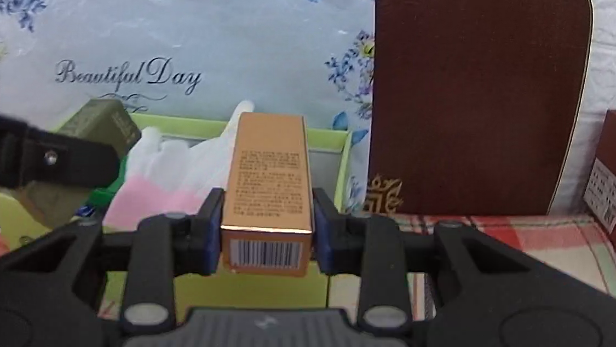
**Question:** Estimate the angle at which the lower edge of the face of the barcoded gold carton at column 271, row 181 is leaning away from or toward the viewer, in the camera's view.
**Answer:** 47 deg toward the viewer

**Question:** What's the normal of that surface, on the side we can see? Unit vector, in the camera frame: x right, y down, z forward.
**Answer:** [0.06, -0.75, -0.66]

